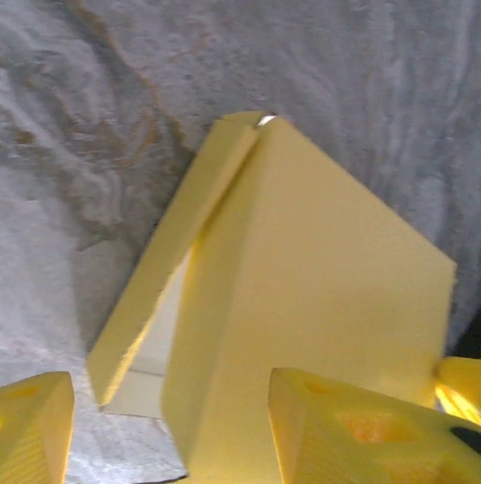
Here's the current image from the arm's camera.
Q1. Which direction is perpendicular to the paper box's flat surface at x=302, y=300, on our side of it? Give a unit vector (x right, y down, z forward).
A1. x=0.72, y=0.02, z=-0.69

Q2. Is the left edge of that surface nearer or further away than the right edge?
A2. nearer

